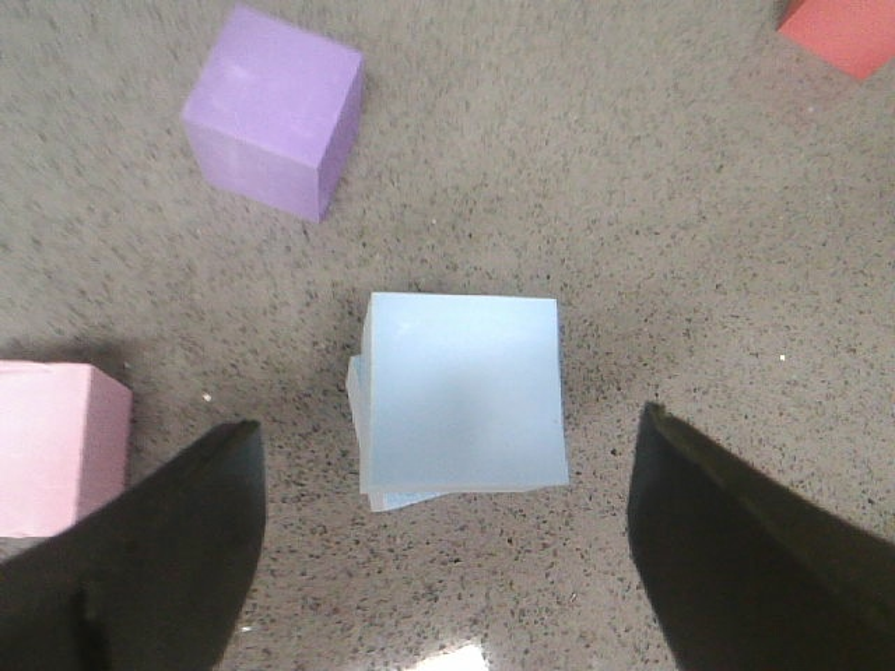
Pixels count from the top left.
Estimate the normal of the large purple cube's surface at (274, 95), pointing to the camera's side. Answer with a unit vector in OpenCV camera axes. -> x=0.18, y=-0.24, z=-0.95
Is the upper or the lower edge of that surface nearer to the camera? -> The lower edge
